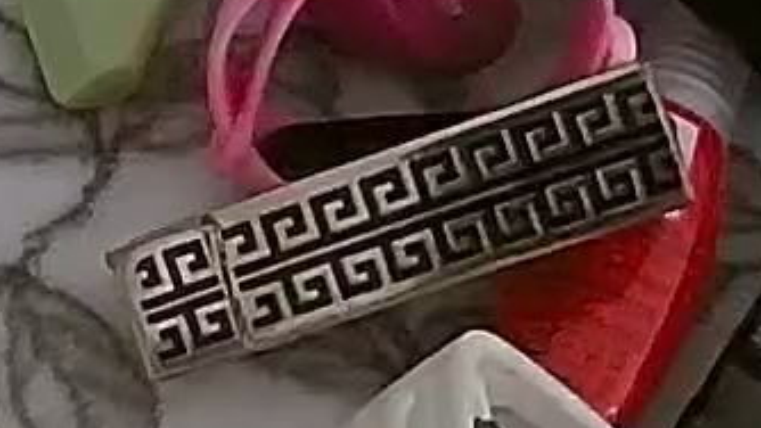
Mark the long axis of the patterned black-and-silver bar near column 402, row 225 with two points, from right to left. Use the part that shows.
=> column 671, row 128 and column 131, row 321
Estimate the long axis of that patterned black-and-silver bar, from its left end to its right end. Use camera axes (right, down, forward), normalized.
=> x=0.93, y=-0.34, z=-0.13
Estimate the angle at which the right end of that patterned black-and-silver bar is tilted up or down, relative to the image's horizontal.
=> 20 degrees up.
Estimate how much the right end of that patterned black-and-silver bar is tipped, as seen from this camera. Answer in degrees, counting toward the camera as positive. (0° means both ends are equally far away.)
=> 7
